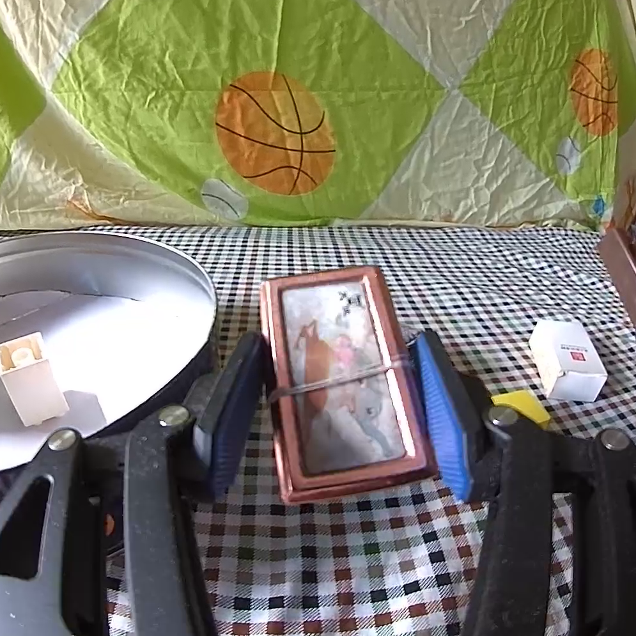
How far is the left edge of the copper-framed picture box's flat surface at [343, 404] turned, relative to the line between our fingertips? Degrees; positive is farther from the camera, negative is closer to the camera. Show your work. Normal (right, down, forward): (0.00, -0.43, -0.90)
Line between the fingertips: (1.00, 0.01, -0.04)
Result: -2
